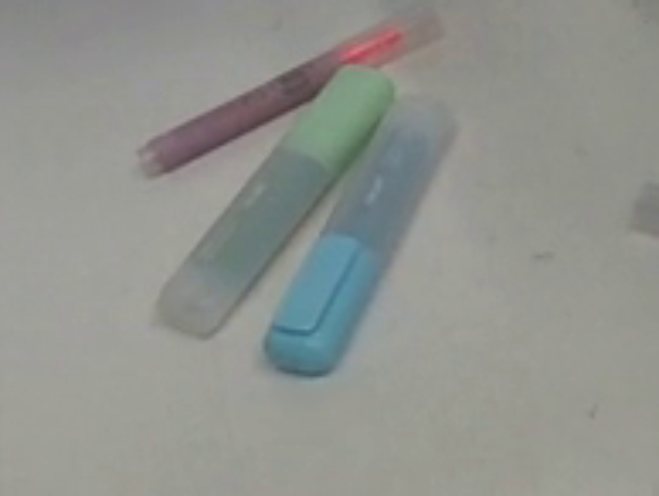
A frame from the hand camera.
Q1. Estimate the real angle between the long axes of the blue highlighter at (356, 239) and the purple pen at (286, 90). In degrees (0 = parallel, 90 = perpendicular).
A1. 42 degrees.

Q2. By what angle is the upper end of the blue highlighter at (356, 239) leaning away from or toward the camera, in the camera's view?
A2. 46 degrees away.

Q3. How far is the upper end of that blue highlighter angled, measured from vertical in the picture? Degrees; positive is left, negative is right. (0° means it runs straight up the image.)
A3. -28

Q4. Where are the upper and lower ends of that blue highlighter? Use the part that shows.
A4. (431, 98) and (286, 371)

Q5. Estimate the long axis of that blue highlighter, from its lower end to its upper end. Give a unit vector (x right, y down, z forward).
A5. x=0.35, y=-0.62, z=0.70

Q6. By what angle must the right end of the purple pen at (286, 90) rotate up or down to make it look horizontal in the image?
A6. Turn it 27 degrees down.

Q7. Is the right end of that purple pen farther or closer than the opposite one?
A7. Farther.

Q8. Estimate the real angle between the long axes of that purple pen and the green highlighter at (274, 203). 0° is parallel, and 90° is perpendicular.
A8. 28 degrees.

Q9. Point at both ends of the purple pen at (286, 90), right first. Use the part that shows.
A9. (435, 13) and (142, 164)

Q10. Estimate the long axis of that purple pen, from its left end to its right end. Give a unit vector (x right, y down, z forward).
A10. x=0.87, y=-0.44, z=0.23

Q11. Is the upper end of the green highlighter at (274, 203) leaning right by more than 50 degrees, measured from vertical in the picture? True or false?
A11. False.

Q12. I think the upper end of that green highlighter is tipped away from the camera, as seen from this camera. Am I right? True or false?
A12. True.

